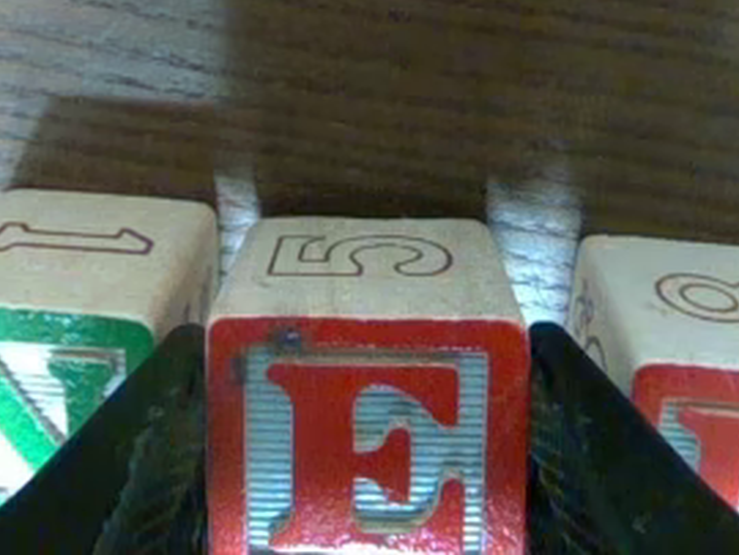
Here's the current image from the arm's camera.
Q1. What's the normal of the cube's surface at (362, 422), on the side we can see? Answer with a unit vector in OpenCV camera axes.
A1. [0.00, 0.27, -0.96]

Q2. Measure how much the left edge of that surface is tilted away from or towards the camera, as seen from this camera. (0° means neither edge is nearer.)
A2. 0°

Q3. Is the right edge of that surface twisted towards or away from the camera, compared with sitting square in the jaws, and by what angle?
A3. towards by 1°

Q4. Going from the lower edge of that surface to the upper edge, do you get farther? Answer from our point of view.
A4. no

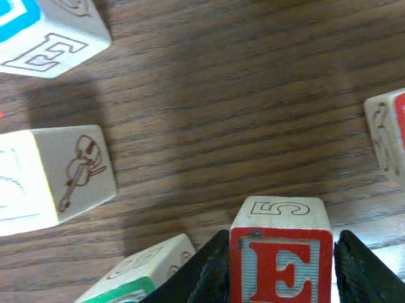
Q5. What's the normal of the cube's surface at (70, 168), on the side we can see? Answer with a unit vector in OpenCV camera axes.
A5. [0.93, -0.16, -0.32]

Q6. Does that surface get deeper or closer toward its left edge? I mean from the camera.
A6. closer

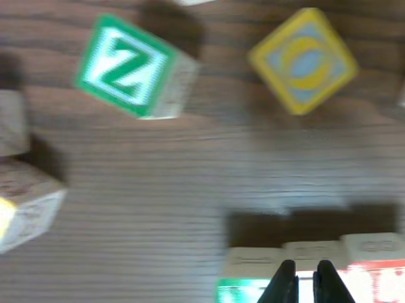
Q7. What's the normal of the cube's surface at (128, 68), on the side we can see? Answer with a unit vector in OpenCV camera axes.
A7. [-0.27, 0.14, -0.95]

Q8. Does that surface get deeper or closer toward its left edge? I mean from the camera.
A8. deeper

